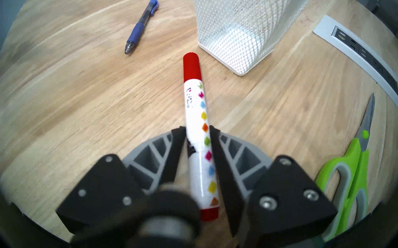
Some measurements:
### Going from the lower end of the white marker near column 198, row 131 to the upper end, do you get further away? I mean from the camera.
yep

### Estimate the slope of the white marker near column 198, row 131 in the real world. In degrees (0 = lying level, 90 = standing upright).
0°

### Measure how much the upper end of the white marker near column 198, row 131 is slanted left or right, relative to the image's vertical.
left by 6°

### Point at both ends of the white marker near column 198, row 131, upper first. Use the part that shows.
column 190, row 52 and column 207, row 221

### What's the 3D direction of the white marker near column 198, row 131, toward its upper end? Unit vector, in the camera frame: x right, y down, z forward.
x=-0.10, y=-0.92, z=0.38

